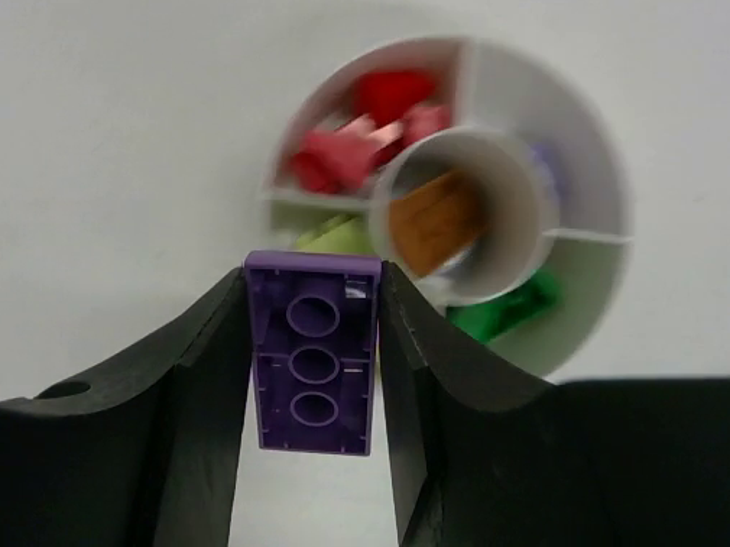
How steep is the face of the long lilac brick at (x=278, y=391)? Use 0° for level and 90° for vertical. 28°
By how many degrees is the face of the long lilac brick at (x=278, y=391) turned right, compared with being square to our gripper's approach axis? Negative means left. 0
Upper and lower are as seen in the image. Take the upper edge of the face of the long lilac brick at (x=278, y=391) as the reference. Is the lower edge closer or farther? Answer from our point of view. Farther
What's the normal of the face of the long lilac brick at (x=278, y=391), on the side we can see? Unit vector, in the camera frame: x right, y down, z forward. (0.04, 0.52, -0.85)
